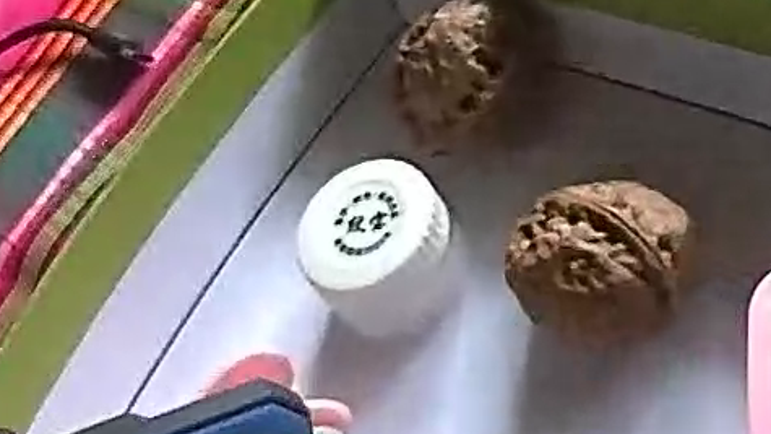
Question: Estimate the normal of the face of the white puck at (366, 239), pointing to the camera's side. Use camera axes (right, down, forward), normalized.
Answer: [-0.43, -0.52, -0.74]

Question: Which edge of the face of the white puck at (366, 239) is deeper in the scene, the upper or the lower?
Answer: upper

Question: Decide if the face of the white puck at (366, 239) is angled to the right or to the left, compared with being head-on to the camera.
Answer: left

